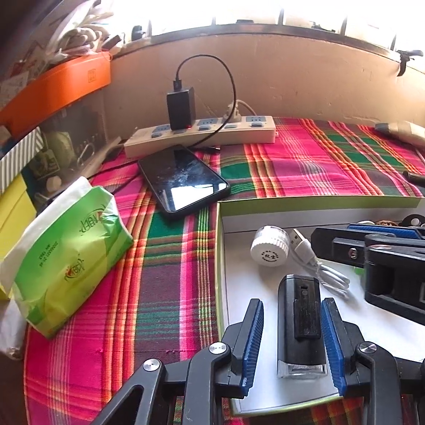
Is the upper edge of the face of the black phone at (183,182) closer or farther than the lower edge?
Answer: Farther
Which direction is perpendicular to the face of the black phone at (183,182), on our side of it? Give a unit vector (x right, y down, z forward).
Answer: [-0.13, -0.75, -0.65]
